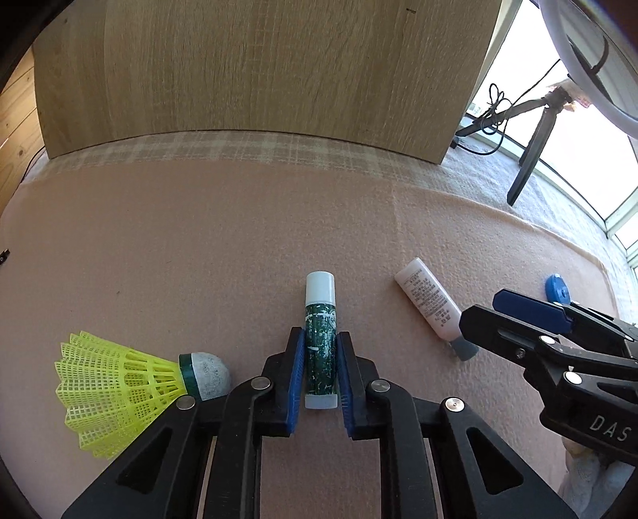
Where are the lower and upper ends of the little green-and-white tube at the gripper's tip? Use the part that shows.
<321, 409> and <321, 271>
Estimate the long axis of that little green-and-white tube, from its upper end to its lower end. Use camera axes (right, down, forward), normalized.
(0.00, 0.90, -0.44)
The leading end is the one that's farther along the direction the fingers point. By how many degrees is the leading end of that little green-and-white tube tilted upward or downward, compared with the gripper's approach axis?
52° up
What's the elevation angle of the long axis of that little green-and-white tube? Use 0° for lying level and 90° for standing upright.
4°
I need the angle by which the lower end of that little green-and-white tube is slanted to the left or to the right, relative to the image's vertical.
0°
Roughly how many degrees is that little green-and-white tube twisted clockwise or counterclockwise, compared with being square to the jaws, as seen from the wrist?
0°
